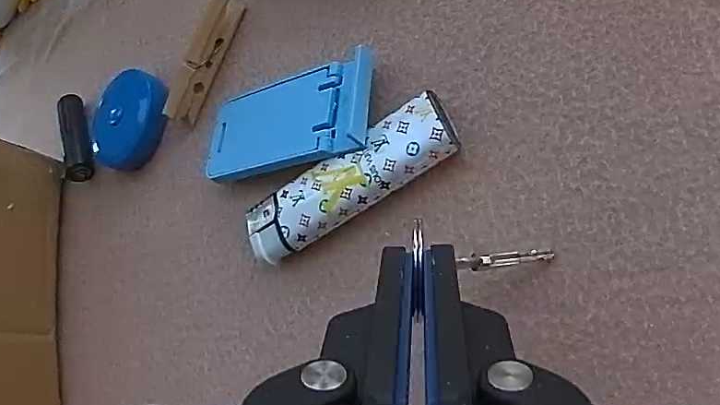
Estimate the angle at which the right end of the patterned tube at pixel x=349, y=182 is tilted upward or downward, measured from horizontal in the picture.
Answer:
34° up
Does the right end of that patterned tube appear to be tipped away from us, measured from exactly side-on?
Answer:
no
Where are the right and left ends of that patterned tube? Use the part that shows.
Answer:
x=449, y=114 and x=249, y=249
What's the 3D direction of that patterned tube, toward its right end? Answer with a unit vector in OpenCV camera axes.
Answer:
x=0.77, y=-0.51, z=-0.38
